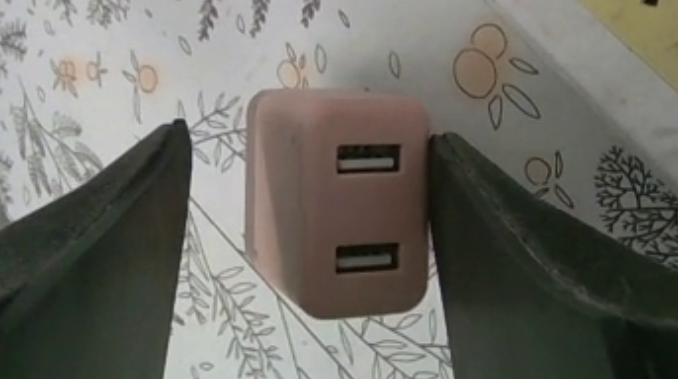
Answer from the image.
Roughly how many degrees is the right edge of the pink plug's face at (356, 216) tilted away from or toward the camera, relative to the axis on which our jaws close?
Away by 14 degrees
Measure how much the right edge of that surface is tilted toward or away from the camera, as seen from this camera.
Away by 18 degrees
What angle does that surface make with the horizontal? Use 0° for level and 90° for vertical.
53 degrees
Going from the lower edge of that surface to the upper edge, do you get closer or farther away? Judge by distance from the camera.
Closer
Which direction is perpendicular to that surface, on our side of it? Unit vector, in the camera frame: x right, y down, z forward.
(0.27, 0.17, -0.95)
